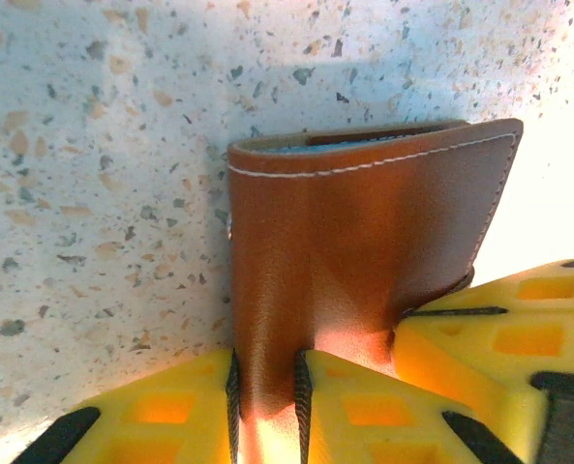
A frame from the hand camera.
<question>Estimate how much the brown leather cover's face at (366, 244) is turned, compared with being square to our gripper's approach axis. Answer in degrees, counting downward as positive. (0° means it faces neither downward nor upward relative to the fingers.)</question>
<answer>3</answer>
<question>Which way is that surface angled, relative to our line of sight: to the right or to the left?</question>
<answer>To the right</answer>
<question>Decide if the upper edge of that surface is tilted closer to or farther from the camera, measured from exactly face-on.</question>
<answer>Closer to the camera</answer>
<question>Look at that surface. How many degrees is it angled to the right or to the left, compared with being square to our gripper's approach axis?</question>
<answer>To the right by 30°</answer>
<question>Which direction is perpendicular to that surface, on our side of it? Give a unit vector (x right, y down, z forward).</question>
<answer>[0.52, 0.44, -0.73]</answer>
